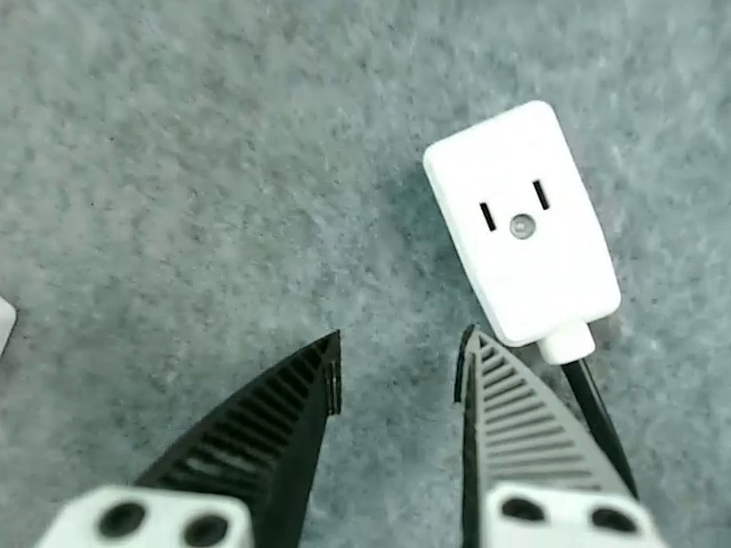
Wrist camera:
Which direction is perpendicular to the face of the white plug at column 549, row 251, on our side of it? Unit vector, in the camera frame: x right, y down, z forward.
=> [-0.24, 0.05, -0.97]
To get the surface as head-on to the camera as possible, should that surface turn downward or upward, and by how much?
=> 0 degrees.
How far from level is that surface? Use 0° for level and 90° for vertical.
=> 0 degrees.
